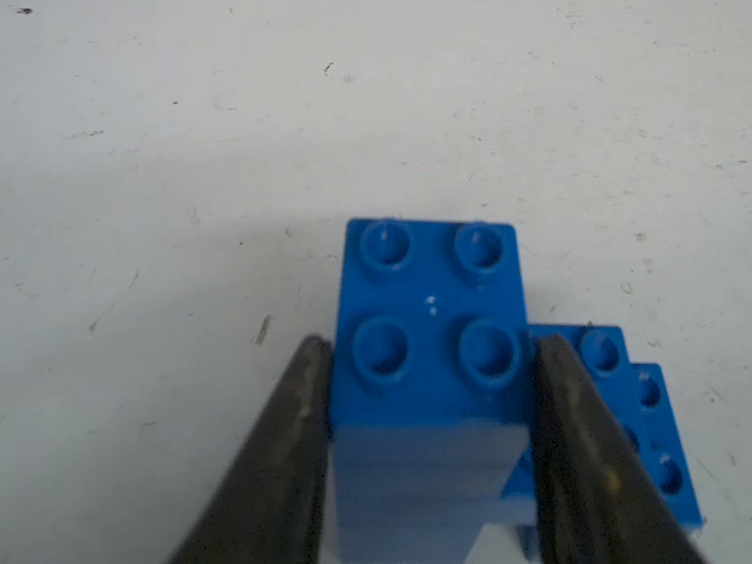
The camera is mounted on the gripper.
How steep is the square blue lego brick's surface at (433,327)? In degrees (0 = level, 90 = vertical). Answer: 4°.
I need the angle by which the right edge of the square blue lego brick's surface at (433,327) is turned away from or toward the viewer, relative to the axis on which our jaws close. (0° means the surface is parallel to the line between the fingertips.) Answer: Away from the viewer by 1°.
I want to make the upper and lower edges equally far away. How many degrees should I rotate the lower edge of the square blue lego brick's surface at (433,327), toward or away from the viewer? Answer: Turn it away from the viewer by 23°.
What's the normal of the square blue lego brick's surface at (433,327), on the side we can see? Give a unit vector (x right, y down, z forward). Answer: x=-0.05, y=-0.44, z=-0.90
